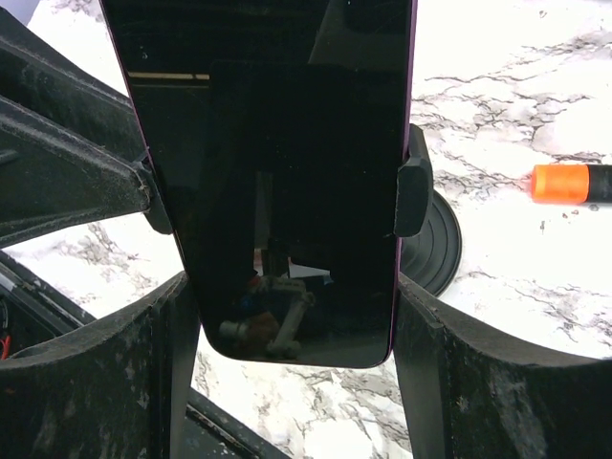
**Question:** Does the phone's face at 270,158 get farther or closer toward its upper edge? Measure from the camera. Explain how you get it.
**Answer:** Normal (right, down, forward): (-0.11, 0.58, -0.80)
Result: closer

